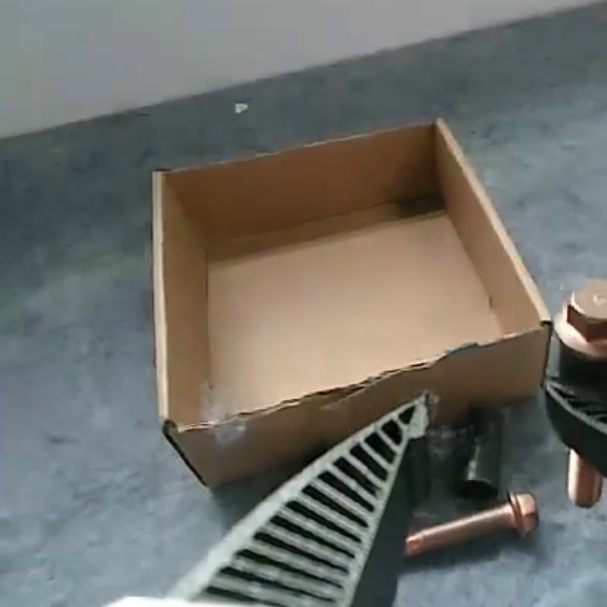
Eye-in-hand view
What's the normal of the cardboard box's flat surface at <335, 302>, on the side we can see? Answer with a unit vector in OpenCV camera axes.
(-0.20, -0.64, -0.74)
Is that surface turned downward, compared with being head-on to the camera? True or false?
False
